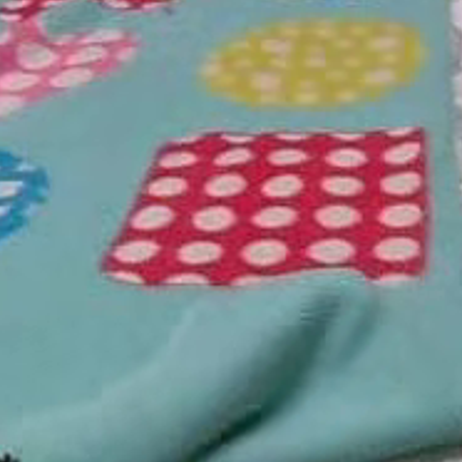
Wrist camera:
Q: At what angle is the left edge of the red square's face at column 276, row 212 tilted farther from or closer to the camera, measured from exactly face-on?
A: 7 deg farther from the camera
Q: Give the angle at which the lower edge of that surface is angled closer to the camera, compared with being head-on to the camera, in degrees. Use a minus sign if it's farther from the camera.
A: 62
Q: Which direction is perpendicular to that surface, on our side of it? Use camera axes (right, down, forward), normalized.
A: x=-0.09, y=-0.87, z=-0.48
